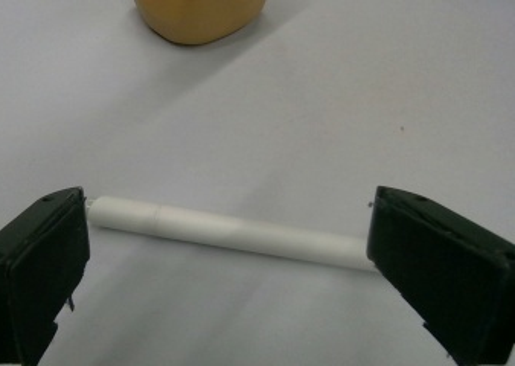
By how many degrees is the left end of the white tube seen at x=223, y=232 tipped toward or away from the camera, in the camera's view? toward by 5°
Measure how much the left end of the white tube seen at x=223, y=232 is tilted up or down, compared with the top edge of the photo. up by 10°
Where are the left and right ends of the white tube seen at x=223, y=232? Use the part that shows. x=85, y=208 and x=375, y=258
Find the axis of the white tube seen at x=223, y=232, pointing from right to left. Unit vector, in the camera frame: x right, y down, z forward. (-0.98, -0.16, -0.15)
